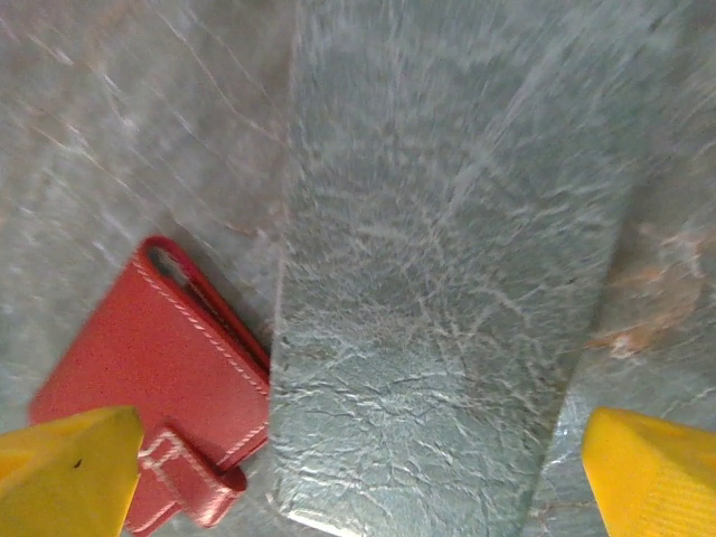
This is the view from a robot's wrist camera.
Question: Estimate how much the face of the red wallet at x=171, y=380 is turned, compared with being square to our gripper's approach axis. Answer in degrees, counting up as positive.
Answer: 12

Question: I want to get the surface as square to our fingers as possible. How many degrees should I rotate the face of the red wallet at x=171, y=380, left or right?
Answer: turn it 18 deg right

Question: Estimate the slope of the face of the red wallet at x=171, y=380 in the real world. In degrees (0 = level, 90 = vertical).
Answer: 2 deg

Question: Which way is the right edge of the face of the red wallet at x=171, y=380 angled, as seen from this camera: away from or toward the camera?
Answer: toward

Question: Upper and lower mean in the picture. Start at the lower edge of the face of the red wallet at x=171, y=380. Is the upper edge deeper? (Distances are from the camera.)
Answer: no

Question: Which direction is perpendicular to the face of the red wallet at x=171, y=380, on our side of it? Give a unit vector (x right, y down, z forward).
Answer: (-0.32, 0.24, -0.92)

